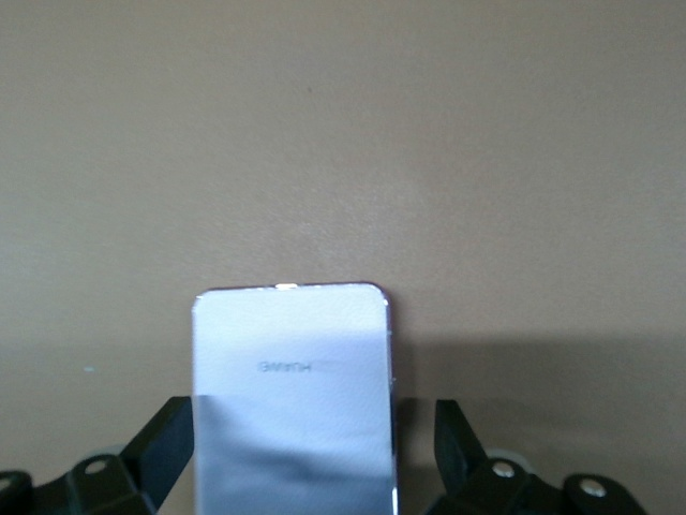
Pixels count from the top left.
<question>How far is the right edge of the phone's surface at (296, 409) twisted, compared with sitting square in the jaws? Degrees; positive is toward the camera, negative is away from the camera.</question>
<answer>10</answer>
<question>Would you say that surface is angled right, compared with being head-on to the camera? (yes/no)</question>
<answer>No</answer>
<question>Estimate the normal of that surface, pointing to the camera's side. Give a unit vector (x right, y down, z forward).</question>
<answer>(-0.17, -0.10, -0.98)</answer>
